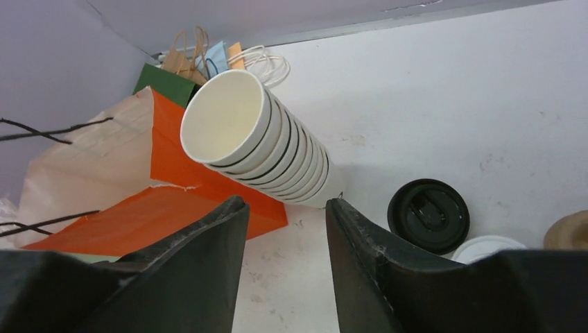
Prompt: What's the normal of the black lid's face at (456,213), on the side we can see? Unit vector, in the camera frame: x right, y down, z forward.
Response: x=-0.15, y=-0.24, z=-0.96

